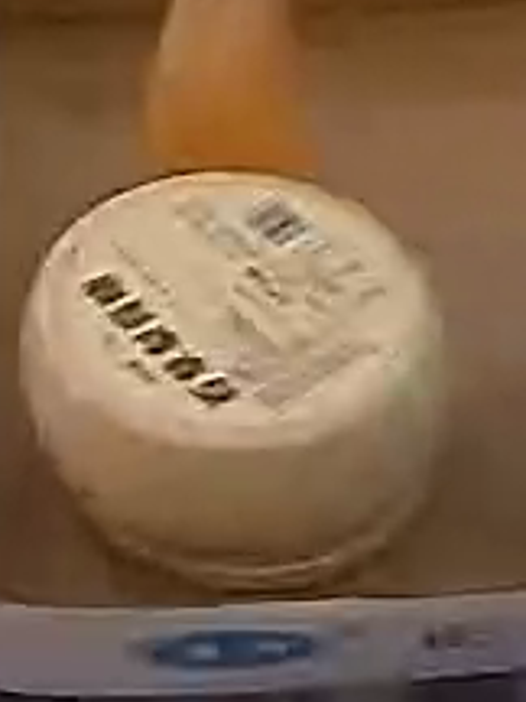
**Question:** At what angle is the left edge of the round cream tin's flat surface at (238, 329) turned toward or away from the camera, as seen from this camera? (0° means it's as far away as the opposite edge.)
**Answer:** away by 3 deg

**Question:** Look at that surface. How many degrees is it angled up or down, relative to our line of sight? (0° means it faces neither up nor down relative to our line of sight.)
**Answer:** up by 38 deg

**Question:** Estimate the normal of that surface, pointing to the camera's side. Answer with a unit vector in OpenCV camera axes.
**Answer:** x=-0.04, y=-0.61, z=-0.79

